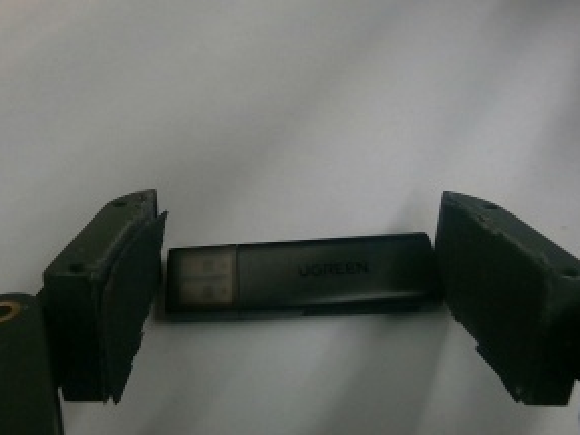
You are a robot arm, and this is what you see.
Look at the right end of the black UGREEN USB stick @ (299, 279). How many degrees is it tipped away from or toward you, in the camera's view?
Away by 5 degrees
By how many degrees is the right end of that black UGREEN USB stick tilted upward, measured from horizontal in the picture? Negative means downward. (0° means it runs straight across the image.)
3
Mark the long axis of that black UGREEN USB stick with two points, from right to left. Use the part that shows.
(438, 270) and (165, 287)
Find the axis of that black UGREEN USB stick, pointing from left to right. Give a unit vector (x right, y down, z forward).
(1.00, -0.06, 0.07)
